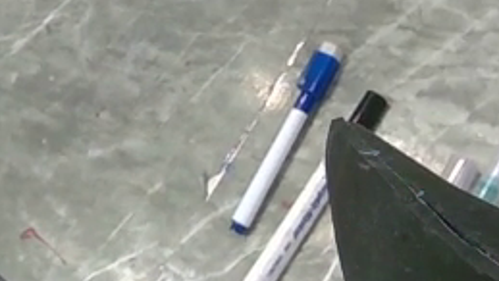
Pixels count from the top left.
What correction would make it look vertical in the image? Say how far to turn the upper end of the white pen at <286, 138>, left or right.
turn it left by 28°

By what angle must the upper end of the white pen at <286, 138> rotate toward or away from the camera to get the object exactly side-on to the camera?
turn it toward the camera by 4°

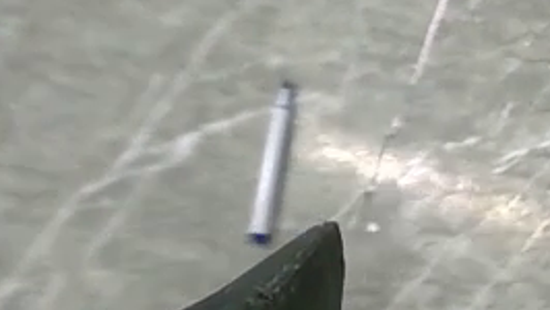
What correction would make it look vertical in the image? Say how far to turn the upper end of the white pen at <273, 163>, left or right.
turn it left by 11°

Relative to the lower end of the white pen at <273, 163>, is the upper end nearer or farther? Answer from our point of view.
farther

